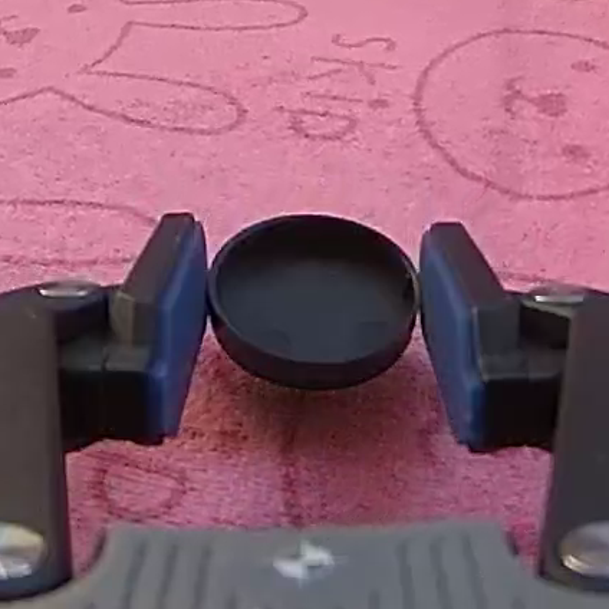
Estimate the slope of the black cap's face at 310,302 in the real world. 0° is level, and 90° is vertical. 44°.
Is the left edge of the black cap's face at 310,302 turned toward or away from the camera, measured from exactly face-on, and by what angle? 2° toward.
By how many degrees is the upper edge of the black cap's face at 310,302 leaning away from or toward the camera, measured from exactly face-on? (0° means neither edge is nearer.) 7° away.
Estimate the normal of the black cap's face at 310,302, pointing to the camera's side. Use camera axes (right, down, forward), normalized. (0.03, -0.12, -0.99)
